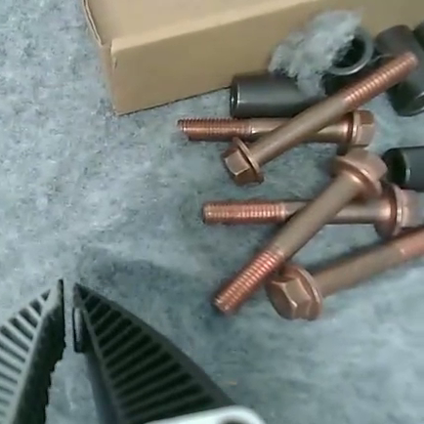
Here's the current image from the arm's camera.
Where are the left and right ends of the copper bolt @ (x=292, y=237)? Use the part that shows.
(x=217, y=309) and (x=377, y=156)
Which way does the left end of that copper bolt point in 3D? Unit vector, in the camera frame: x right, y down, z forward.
(-0.70, 0.68, -0.24)
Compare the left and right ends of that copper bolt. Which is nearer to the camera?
left
